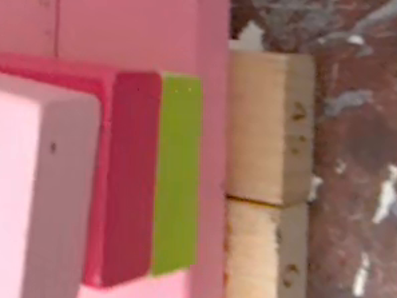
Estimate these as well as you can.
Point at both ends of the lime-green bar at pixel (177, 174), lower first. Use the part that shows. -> (173, 277) and (181, 74)
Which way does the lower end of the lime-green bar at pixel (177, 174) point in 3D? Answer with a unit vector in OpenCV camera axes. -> x=-0.06, y=0.99, z=0.12
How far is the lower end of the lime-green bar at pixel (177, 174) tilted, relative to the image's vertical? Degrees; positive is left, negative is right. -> 2
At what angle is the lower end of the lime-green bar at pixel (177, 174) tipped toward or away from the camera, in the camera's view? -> 9 degrees away from the camera
